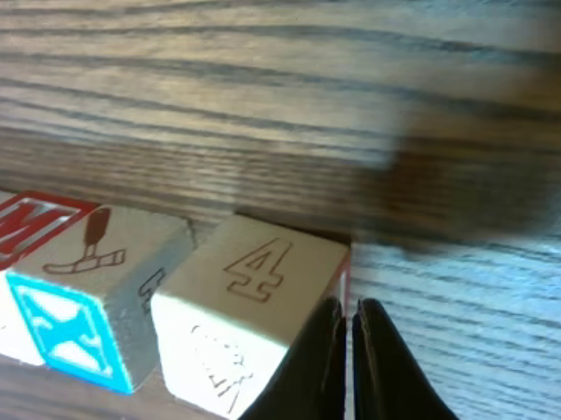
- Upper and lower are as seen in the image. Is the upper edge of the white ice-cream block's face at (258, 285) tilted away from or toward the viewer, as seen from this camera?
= away from the viewer
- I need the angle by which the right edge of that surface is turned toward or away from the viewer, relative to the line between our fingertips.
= away from the viewer by 1 deg
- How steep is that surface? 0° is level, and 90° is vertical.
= 89 deg
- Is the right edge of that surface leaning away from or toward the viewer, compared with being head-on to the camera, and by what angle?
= toward the viewer by 7 deg
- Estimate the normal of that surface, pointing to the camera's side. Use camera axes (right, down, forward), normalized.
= (-0.06, -0.81, -0.59)
